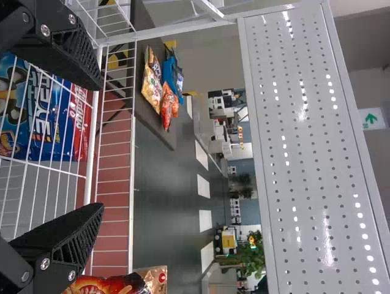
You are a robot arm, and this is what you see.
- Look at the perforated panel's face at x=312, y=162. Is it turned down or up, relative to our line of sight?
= Up
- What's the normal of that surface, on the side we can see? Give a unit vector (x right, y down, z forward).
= (-0.22, -0.27, -0.94)
